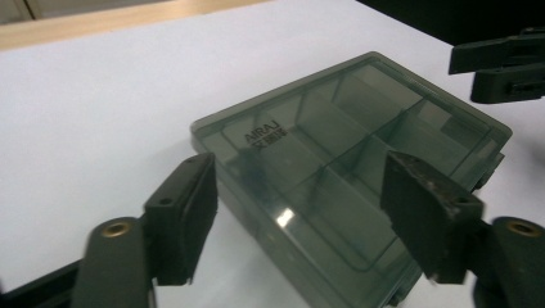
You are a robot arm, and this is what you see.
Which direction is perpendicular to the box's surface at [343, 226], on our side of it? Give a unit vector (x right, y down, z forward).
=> [0.16, -0.69, -0.71]
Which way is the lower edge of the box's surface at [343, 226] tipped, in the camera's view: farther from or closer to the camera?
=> Closer
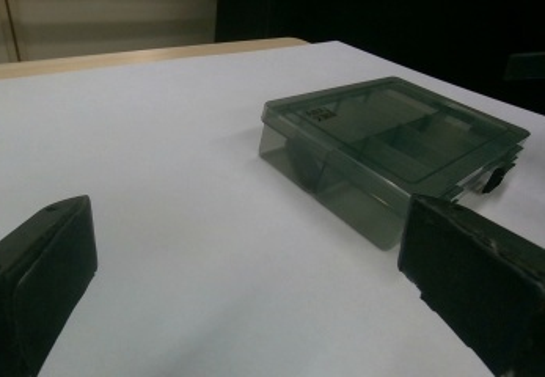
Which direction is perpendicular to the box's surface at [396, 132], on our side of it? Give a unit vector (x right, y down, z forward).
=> [0.24, -0.79, -0.56]
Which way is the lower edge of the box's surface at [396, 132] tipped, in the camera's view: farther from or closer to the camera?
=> Closer
